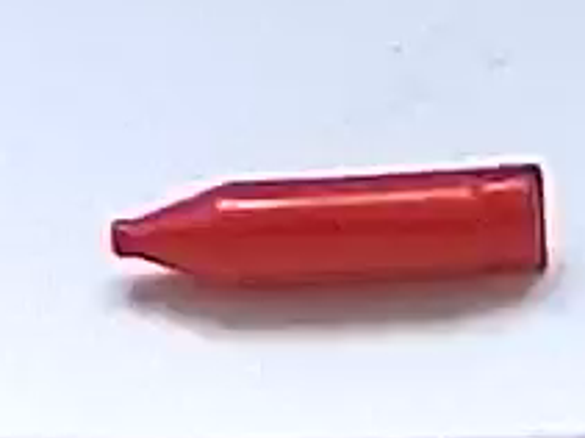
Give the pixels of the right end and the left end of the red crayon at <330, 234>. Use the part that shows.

<547, 221> and <112, 242>

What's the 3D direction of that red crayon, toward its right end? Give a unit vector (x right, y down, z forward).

[1.00, -0.05, -0.03]

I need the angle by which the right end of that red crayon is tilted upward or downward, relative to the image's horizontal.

Up by 3 degrees

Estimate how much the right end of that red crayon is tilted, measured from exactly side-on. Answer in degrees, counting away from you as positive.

-1

